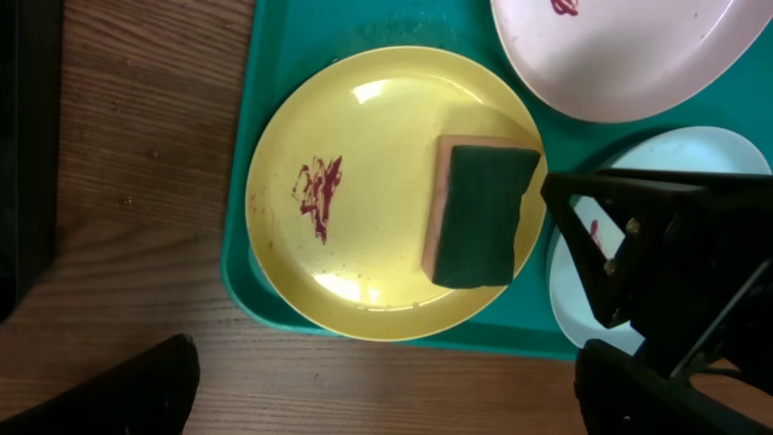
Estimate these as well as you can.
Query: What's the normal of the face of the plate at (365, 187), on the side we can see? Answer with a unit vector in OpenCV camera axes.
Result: x=0.17, y=0.33, z=-0.93
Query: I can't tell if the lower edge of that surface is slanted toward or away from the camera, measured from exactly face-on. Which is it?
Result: Away from the camera
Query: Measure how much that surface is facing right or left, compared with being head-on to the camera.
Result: 7 deg right
